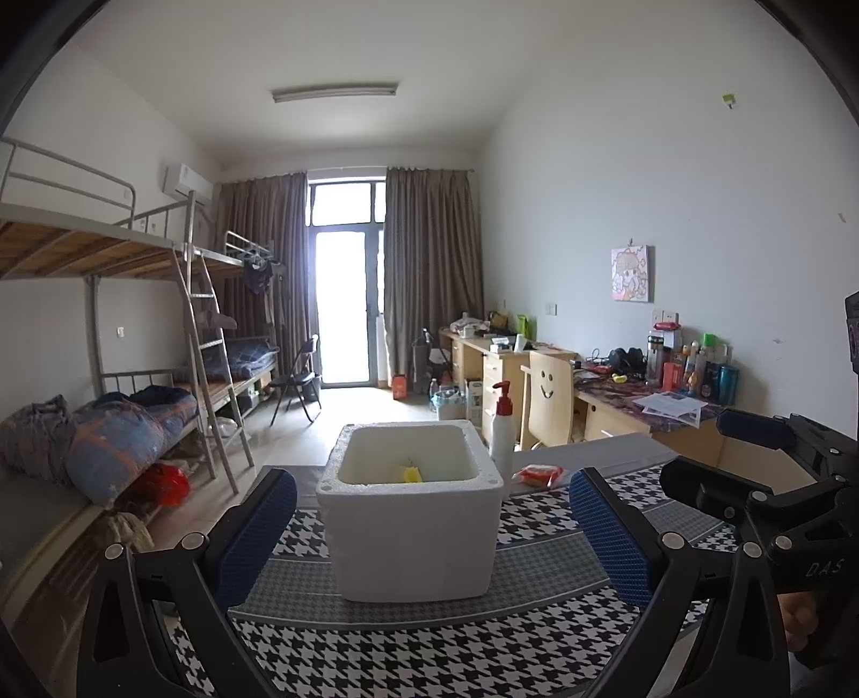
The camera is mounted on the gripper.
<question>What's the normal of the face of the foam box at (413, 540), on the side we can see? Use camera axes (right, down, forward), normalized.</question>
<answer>[0.08, 0.15, -0.99]</answer>
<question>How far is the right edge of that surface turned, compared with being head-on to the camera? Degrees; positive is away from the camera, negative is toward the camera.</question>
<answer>3</answer>
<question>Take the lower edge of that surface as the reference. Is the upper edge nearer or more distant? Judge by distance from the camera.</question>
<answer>Nearer</answer>
